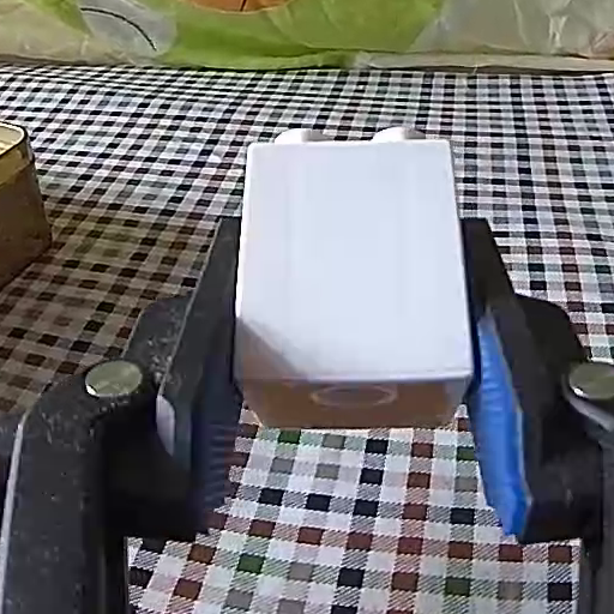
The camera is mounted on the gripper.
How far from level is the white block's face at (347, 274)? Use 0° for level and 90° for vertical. 30°
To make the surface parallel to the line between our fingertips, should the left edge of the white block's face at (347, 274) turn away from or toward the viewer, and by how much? 0°
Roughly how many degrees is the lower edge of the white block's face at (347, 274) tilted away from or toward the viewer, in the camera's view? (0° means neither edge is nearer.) toward by 23°
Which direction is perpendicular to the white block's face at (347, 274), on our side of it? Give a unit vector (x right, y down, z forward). (-0.05, -0.34, -0.94)
